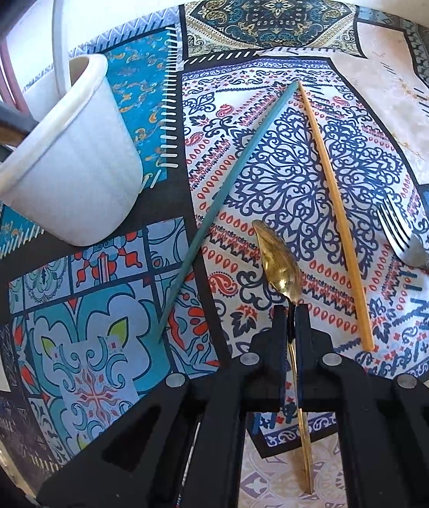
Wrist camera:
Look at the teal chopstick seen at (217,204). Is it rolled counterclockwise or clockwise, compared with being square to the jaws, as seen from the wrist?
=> CW.
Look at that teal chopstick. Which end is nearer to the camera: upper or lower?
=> Lower.
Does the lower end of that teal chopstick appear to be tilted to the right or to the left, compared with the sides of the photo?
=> Left.
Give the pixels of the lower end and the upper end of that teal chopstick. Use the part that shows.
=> (157,337) and (297,81)
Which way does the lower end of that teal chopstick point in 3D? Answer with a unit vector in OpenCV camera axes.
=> (-0.42, 0.89, -0.18)
